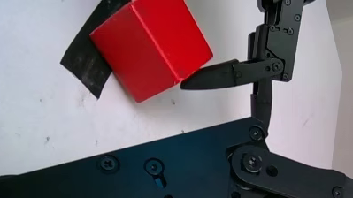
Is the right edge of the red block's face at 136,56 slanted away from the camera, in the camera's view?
No.
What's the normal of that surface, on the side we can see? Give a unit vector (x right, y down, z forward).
[-0.46, 0.50, -0.73]
